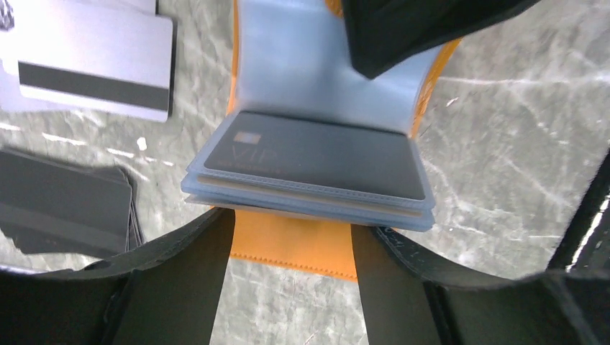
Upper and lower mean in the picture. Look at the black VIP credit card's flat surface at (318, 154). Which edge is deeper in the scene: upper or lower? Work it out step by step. Normal (right, down, forward): (0.09, -0.80, -0.59)
Result: Upper.
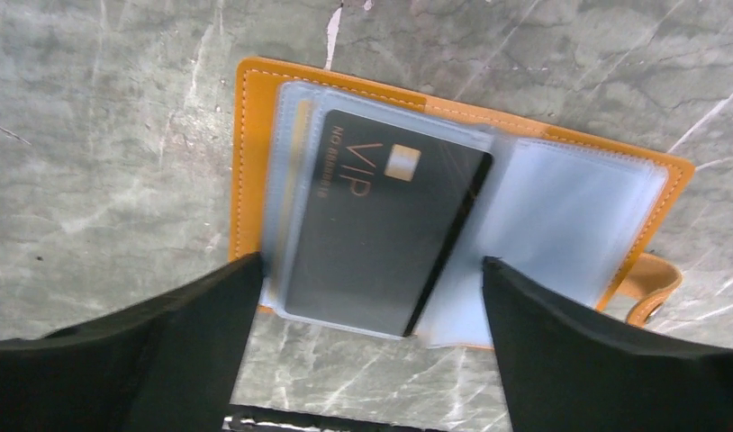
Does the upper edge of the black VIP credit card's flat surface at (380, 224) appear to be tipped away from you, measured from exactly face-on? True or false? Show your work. Normal (right, down, forward): (-0.03, 0.48, -0.88)
Result: False.
